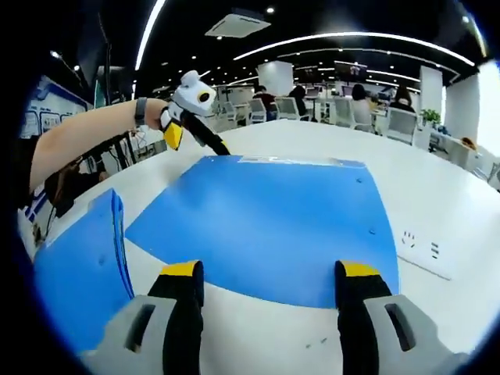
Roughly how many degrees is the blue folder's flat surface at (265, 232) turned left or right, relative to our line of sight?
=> 7° left
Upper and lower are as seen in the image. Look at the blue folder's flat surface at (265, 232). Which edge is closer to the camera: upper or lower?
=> lower
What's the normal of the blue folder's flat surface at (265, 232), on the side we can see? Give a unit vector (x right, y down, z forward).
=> x=-0.15, y=-0.83, z=-0.54
